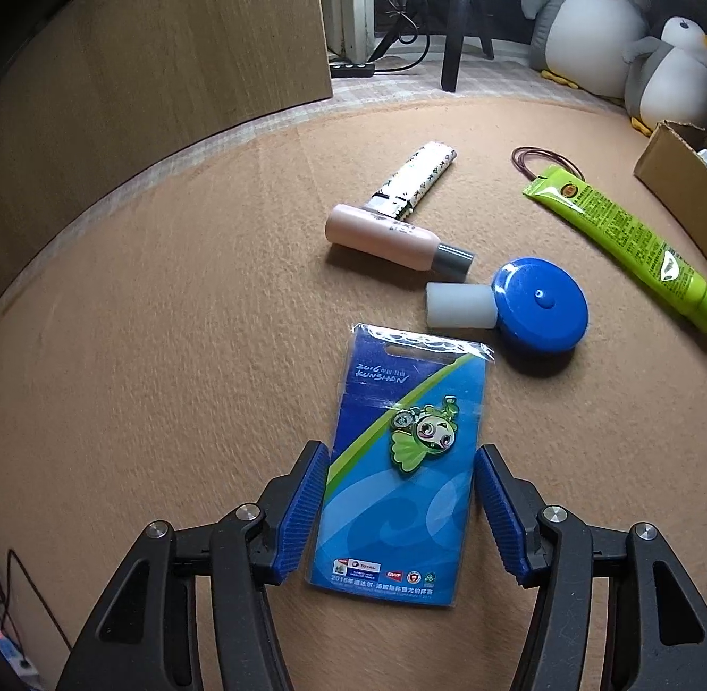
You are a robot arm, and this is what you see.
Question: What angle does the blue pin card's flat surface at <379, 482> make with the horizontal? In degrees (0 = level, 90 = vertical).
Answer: 0°

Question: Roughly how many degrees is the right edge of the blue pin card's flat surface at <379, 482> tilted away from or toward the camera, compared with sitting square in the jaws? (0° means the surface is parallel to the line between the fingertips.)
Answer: 0°

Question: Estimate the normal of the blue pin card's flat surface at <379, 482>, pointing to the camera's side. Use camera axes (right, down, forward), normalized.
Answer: x=-0.11, y=-0.38, z=-0.92

